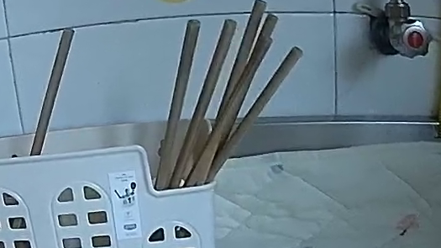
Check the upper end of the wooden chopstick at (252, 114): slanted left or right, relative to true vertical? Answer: Right.
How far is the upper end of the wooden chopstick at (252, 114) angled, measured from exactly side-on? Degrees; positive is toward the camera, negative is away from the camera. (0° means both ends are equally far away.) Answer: 26
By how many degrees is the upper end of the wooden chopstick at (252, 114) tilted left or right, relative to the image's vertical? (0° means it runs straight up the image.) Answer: Right by 35°.
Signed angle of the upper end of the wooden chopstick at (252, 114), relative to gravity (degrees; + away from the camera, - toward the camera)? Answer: -18
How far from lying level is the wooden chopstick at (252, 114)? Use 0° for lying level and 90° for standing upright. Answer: 53°.
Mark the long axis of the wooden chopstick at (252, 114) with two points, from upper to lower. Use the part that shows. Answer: (299, 48) and (204, 181)
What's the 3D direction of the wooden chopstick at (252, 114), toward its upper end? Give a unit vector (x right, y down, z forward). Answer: x=0.49, y=-0.73, z=-0.47
